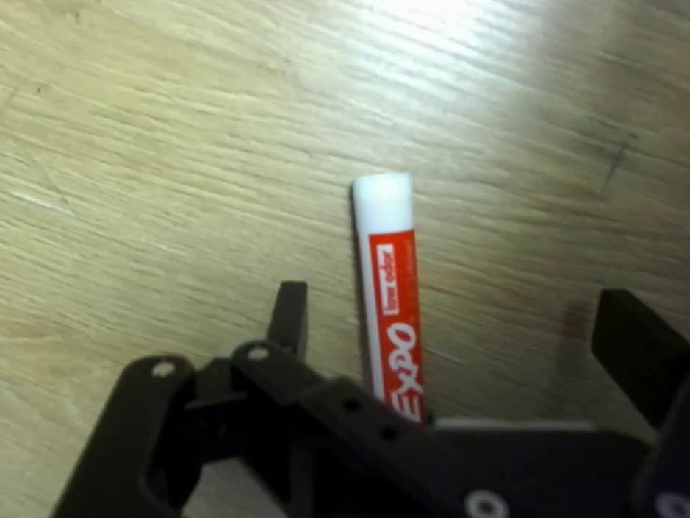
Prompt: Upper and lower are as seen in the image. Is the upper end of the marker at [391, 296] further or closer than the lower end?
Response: closer

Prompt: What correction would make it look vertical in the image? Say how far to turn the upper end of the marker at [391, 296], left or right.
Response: turn it 5° right

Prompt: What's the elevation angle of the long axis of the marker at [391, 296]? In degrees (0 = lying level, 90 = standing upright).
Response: 3°

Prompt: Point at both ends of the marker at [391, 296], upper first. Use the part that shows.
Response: [380, 174] and [401, 423]

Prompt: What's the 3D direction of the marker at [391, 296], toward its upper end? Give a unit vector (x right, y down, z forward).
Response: (-0.09, -0.99, -0.09)

